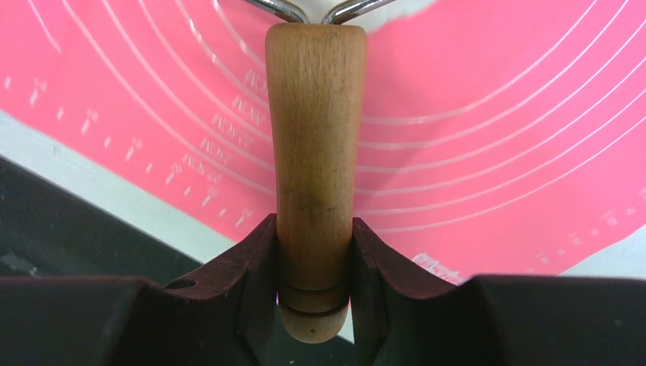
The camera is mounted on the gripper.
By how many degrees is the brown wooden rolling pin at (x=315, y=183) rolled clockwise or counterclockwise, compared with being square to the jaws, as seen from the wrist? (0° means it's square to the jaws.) CW by 1°
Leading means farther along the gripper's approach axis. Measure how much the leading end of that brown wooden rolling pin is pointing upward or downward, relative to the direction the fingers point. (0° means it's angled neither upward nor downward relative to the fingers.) up by 66°
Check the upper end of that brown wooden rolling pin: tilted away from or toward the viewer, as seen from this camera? toward
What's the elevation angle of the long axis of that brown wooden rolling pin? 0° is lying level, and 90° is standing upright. 7°
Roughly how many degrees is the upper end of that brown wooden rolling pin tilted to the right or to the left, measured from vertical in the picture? right by 1°
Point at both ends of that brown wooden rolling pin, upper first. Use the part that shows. (x=317, y=23) and (x=314, y=342)
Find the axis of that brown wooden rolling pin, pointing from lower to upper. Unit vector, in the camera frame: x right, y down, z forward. x=0.02, y=-0.90, z=-0.44
